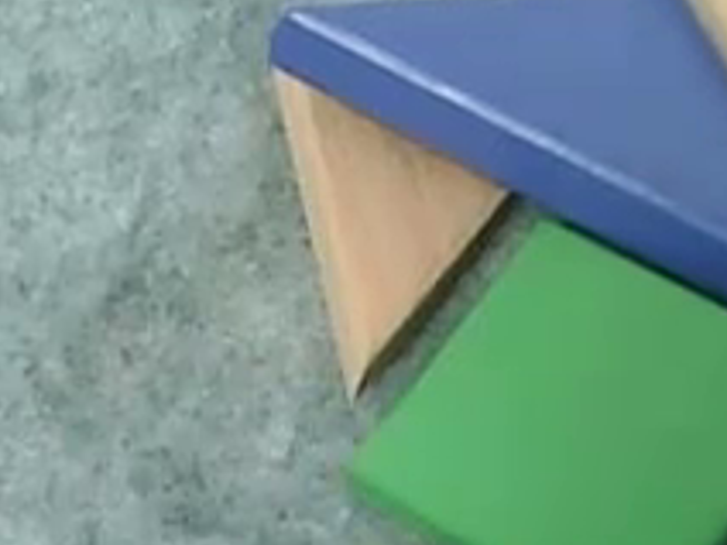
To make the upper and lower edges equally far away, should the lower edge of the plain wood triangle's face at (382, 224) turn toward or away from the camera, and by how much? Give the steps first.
Normal (right, down, forward): [0.01, -0.47, -0.88]
Result: Turn it 29° away from the camera

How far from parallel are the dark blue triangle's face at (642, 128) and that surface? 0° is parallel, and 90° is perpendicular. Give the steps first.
Normal (right, down, forward): [0.18, -0.54, -0.82]
Other normal: [0.01, -0.47, -0.88]
Result: 11°

